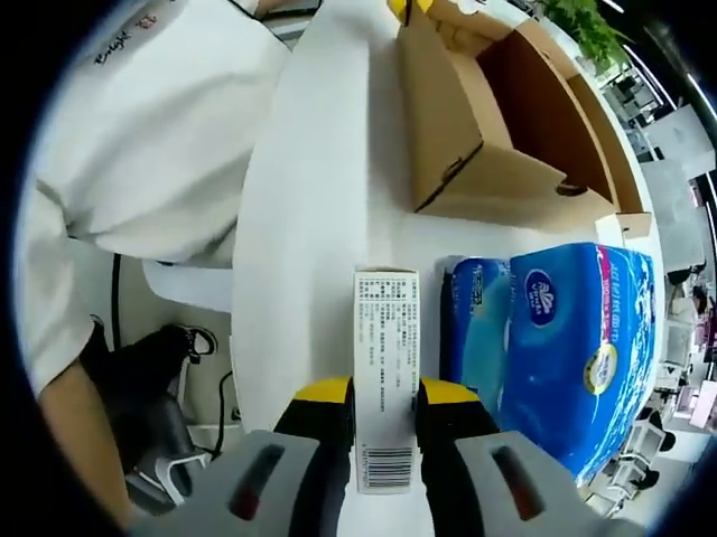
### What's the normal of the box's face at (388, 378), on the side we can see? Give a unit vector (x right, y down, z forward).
x=-0.08, y=-0.23, z=-0.97

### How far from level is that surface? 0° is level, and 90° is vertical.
11°

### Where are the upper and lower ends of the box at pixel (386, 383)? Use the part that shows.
(386, 268) and (384, 494)

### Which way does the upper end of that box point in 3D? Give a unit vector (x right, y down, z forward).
x=0.02, y=-0.97, z=0.22

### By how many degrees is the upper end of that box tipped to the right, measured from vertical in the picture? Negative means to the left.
0

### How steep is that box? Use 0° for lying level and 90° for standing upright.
6°

